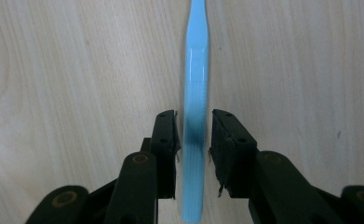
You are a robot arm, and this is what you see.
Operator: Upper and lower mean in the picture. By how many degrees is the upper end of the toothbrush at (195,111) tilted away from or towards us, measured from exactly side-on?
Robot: Towards by 9°
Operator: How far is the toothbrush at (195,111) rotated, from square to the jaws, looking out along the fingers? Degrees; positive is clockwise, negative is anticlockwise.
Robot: 0
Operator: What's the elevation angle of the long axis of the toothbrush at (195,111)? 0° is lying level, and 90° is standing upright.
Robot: 1°
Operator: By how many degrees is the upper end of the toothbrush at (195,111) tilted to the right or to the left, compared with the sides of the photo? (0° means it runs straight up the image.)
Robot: Right by 1°
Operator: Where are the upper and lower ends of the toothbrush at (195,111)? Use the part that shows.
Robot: (197,0) and (192,222)
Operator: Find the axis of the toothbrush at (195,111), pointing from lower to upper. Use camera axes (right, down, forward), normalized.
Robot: x=0.01, y=-0.99, z=-0.12
